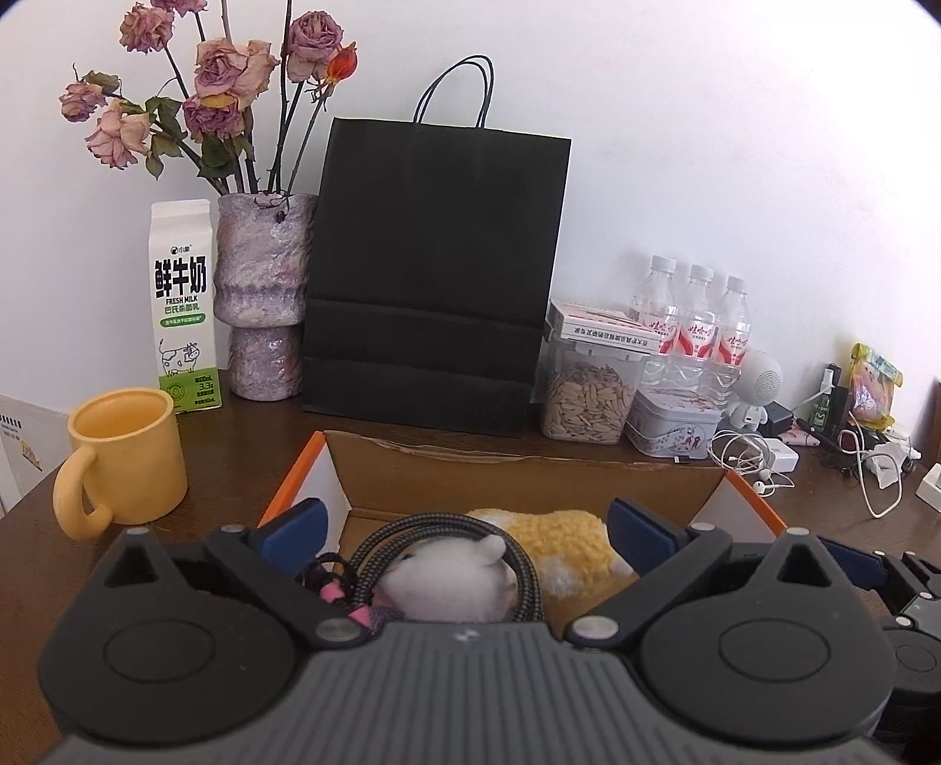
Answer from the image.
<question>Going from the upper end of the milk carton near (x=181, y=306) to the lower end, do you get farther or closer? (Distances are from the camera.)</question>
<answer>farther</answer>
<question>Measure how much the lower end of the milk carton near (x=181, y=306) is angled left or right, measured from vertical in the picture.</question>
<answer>right by 5 degrees</answer>
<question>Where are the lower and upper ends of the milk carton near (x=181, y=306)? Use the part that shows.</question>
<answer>(x=195, y=411) and (x=178, y=200)</answer>
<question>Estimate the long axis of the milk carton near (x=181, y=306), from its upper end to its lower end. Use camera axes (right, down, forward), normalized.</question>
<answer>[-0.06, 0.94, 0.34]</answer>
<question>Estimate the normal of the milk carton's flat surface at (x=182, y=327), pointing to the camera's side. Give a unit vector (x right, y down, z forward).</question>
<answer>[0.62, 0.33, -0.71]</answer>
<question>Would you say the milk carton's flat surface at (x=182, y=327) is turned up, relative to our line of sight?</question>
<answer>no</answer>
